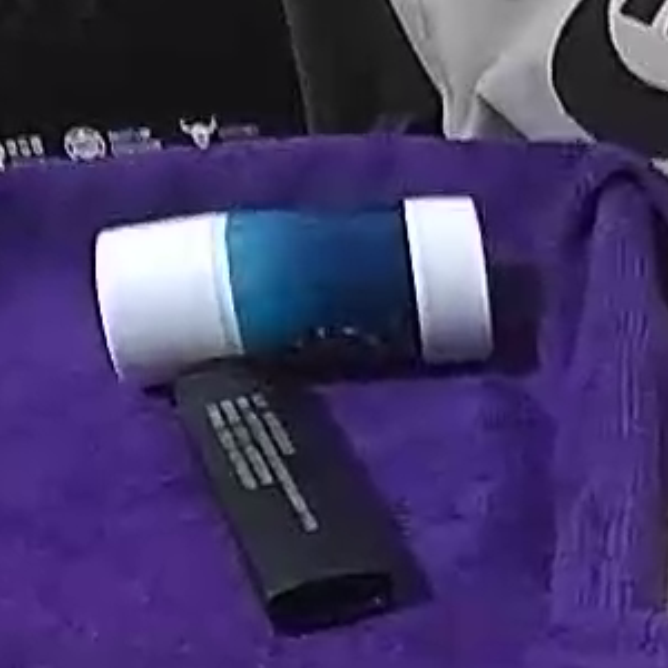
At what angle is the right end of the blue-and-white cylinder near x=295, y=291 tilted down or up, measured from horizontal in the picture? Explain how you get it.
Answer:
Ends: right x=493, y=288; left x=97, y=307
Result: up by 3°
